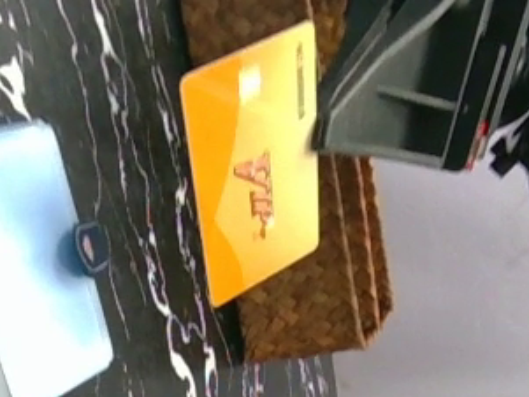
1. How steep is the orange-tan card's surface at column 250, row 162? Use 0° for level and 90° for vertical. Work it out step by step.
Normal (right, down, forward): [0.67, 0.32, -0.67]
Up: [0.94, -0.19, -0.27]
Result: 41 degrees.
